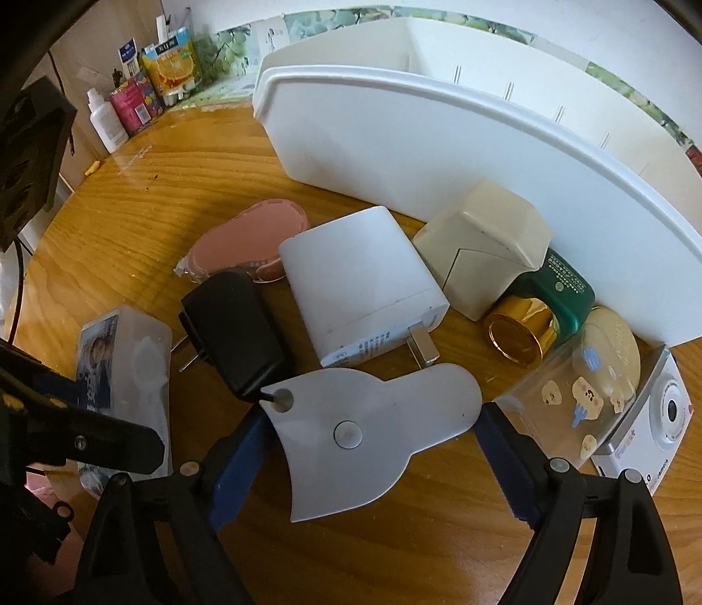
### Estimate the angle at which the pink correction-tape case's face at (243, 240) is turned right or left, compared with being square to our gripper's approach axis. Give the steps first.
Normal (right, down, forward): x=-0.08, y=-0.41, z=-0.91
Fingers: x=0.09, y=-0.17, z=0.98
Result: 0°

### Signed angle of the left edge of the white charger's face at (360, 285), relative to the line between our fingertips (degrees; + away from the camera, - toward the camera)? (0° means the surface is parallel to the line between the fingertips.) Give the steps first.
Normal (right, down, forward): x=-0.10, y=-0.42, z=-0.90
Line between the fingertips: x=1.00, y=0.00, z=-0.09
Result: 1

